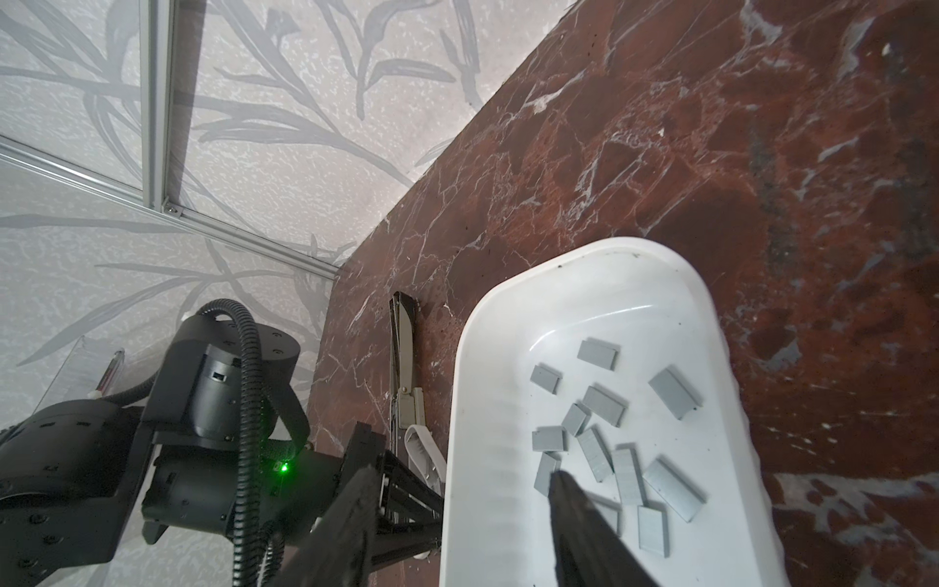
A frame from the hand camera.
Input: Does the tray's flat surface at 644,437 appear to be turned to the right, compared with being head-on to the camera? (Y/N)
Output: N
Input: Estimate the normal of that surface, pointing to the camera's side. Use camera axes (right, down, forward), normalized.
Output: (-0.75, -0.32, -0.58)
